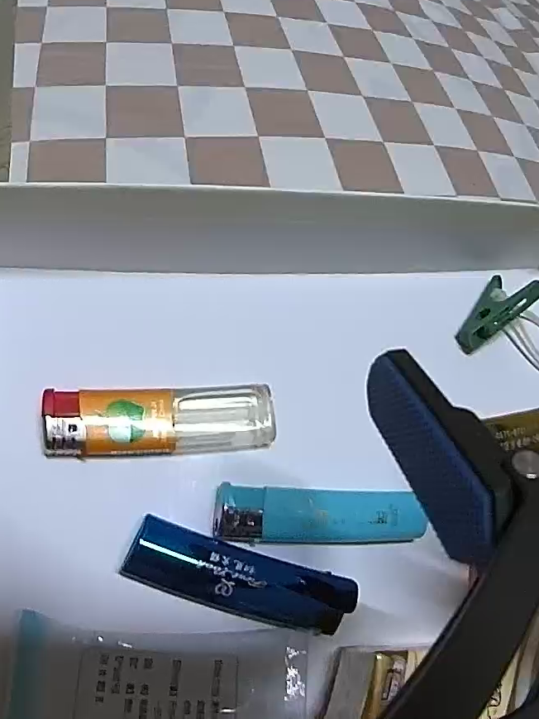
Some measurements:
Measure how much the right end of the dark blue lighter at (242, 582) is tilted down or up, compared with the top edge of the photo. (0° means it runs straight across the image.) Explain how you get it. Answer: Ends: right (354, 610); left (132, 542)
Result: Down by 17°.
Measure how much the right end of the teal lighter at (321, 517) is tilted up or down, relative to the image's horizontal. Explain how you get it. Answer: Ends: right (428, 511); left (213, 514)
Result: Up by 1°.
